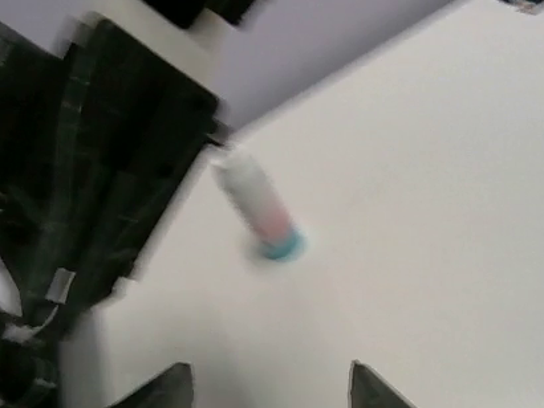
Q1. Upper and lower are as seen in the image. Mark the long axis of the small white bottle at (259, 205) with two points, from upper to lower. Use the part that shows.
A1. (227, 151) and (291, 256)

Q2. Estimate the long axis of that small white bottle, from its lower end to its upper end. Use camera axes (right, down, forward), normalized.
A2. (-0.43, -0.72, -0.55)

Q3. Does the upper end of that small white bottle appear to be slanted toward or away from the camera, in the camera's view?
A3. Toward.

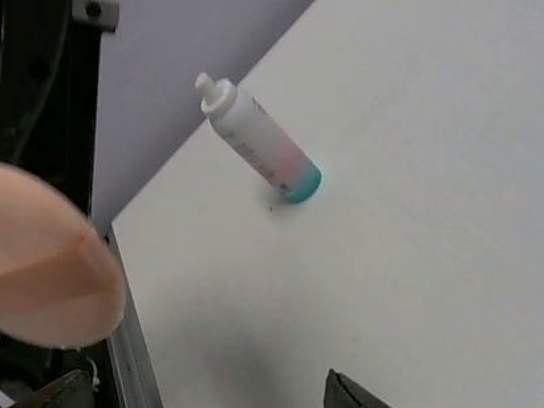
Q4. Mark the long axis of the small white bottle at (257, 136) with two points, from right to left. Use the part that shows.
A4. (313, 193) and (197, 77)

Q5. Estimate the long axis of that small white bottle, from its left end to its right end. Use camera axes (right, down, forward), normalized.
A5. (0.64, 0.57, 0.52)

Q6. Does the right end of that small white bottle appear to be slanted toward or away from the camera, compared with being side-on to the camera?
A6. Away.

